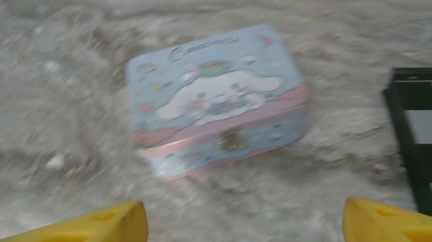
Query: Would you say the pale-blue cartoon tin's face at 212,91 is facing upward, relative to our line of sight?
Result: yes
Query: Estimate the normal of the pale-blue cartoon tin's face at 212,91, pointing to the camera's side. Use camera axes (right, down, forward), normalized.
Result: x=-0.14, y=-0.54, z=-0.83
